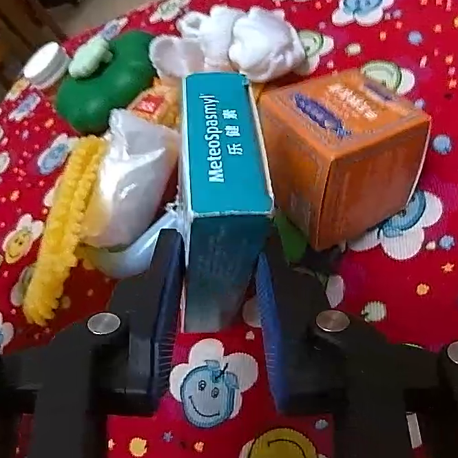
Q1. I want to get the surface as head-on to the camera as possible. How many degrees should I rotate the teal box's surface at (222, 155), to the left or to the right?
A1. turn it left by 2 deg

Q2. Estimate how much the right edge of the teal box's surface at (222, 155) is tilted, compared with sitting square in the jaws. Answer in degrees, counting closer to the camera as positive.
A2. -1

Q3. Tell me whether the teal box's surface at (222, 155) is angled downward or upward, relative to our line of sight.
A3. up

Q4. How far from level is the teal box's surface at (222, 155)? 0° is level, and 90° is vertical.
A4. 27 deg

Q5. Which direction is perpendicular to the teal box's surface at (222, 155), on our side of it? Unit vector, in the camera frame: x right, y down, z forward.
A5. x=0.04, y=-0.49, z=-0.87

